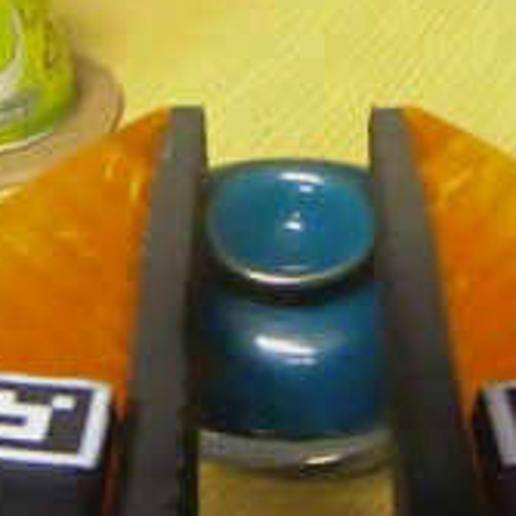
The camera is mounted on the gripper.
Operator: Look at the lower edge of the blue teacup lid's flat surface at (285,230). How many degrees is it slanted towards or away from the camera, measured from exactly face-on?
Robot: 43° towards.
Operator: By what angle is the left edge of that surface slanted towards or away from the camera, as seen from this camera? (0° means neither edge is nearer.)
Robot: 3° away.
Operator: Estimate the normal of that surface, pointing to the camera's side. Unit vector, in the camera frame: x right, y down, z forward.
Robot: [-0.05, -0.65, -0.75]
